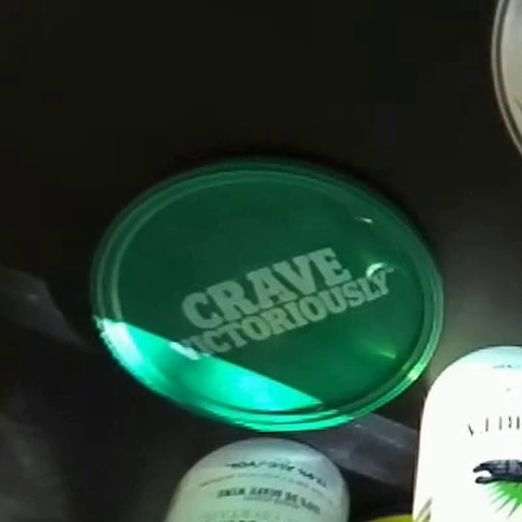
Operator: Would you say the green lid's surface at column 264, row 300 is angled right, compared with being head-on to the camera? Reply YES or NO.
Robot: NO
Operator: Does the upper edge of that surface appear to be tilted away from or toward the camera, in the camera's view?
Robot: Toward the camera.
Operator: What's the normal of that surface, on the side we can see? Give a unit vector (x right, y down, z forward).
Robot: [-0.14, 0.44, -0.89]
